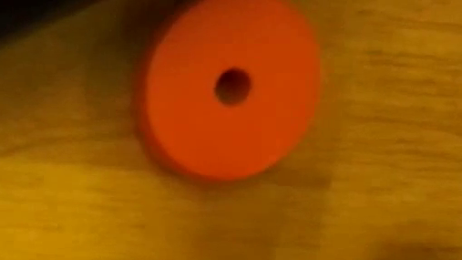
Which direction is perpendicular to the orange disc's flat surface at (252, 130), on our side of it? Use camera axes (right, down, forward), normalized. x=0.36, y=0.04, z=-0.93
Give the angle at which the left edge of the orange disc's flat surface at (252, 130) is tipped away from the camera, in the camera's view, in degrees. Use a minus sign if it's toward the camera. -22
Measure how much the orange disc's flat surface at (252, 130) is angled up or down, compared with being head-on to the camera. down by 3 degrees
